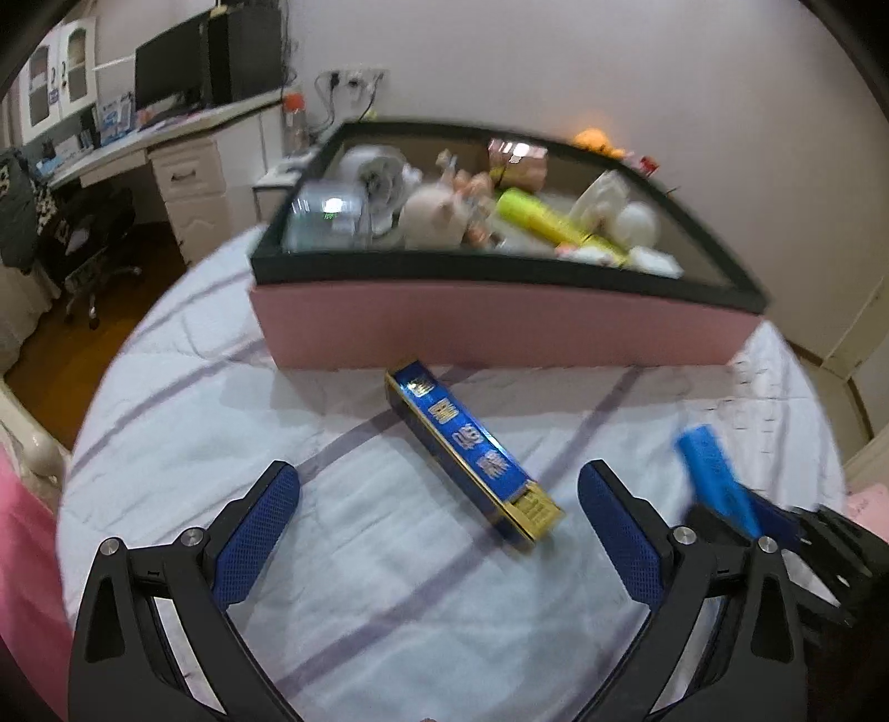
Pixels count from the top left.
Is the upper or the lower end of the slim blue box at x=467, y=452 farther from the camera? Upper.
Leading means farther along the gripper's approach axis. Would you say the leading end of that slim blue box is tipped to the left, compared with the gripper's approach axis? Yes.
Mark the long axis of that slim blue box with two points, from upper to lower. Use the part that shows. x=392, y=367 and x=543, y=535
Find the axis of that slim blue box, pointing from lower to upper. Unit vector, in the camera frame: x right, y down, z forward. x=-0.63, y=-0.65, z=0.42
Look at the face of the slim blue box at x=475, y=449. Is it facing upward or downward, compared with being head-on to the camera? Up.
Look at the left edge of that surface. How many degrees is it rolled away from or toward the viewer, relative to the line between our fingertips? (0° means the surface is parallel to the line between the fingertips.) 0°.
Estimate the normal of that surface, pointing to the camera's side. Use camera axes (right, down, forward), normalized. x=0.04, y=-0.57, z=-0.82
